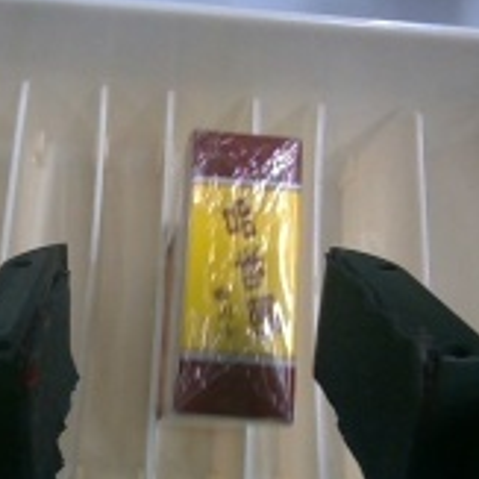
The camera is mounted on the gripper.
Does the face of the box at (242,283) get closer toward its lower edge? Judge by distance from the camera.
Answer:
yep
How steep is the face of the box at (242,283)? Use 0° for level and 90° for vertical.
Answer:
2 deg
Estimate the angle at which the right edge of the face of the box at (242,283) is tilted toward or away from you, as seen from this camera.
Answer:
9 deg away
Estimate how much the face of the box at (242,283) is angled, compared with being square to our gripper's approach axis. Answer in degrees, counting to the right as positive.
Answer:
-1
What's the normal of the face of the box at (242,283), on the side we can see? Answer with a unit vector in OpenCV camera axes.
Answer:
(0.14, -0.29, -0.95)
